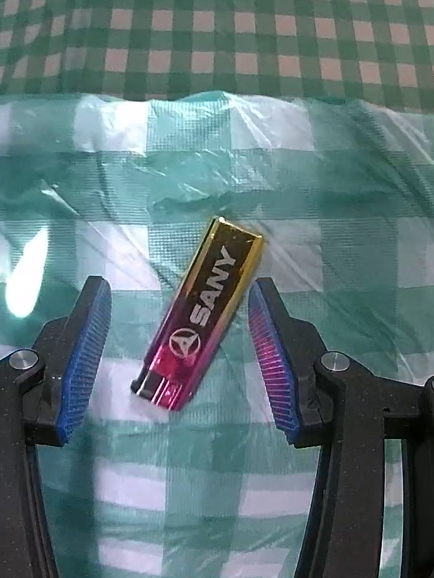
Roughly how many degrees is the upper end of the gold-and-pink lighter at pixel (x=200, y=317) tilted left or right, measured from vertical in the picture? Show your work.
Ends: upper (x=243, y=227); lower (x=155, y=405)
Result: right by 26°
